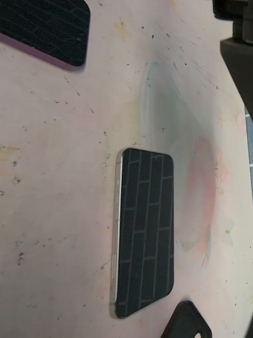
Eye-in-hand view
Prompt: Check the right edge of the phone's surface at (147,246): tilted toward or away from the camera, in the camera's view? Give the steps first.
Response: Normal (right, down, forward): (0.66, -0.12, -0.74)
Result: Away

